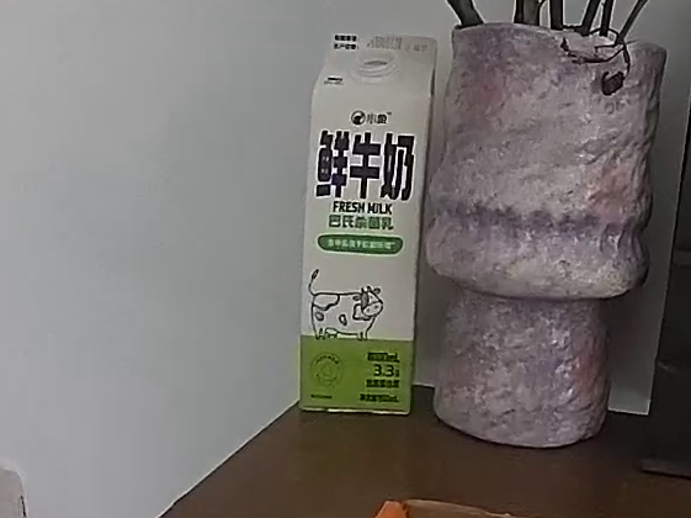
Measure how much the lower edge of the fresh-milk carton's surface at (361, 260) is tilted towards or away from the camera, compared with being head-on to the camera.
away by 10 degrees
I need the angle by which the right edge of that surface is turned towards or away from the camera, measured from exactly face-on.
towards by 7 degrees
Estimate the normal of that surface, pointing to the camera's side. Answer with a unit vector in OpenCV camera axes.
(-0.13, 0.16, -0.98)
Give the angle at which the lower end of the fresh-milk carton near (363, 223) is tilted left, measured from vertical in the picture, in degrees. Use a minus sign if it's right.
5
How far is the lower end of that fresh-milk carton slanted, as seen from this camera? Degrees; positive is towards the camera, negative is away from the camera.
-8
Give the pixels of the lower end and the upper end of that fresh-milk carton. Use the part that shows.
(351, 413) and (385, 34)
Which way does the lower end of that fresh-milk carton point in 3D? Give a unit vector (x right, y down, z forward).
(-0.06, 0.98, 0.17)
